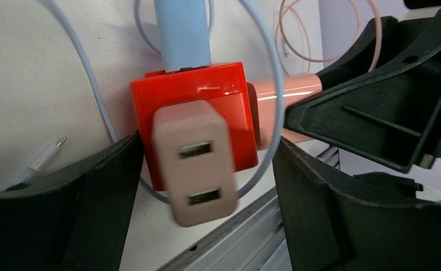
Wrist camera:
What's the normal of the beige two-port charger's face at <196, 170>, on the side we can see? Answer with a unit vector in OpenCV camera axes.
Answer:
[0.10, 0.22, -0.97]
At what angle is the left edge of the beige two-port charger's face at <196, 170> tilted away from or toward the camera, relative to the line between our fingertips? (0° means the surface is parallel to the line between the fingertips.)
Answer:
6 degrees toward the camera.
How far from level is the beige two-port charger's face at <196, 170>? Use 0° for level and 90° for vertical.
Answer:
52 degrees.
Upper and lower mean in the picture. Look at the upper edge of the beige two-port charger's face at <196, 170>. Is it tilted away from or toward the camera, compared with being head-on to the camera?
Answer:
Toward the camera.
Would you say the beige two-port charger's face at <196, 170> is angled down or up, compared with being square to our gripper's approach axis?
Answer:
Up.
